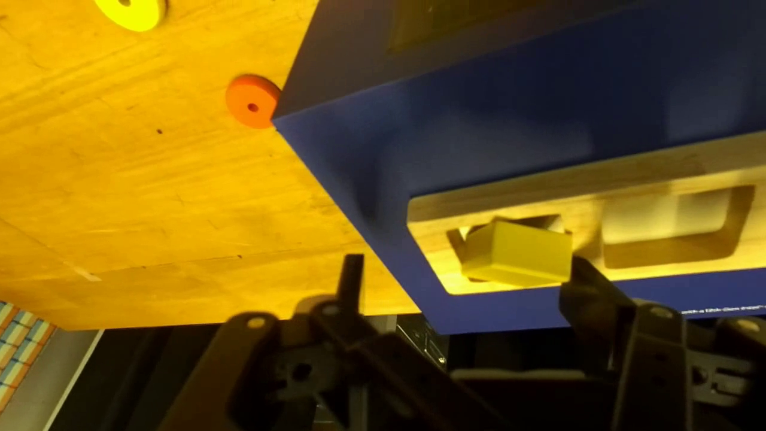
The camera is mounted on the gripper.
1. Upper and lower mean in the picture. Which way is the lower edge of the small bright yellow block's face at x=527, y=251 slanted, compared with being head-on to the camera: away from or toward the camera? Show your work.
Normal (right, down, forward): [0.11, -0.20, -0.97]
Result: toward
